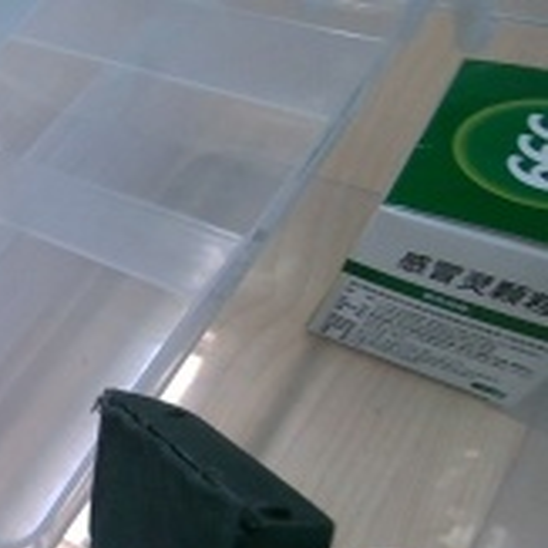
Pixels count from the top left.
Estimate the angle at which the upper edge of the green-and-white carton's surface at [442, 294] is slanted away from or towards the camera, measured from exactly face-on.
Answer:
towards the camera by 41 deg
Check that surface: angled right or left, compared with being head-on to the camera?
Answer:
left
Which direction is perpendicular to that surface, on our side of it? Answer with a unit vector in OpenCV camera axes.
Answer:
(-0.37, 0.62, -0.69)
